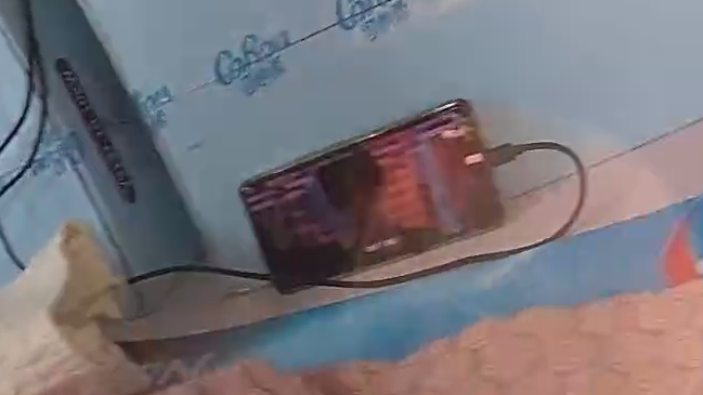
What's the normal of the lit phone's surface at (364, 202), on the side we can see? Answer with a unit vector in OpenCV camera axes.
[-0.18, 0.17, -0.97]
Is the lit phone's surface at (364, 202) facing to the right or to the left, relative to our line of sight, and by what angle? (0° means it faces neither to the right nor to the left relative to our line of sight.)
10 deg to the left
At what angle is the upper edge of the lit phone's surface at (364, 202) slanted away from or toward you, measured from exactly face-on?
10 deg toward me
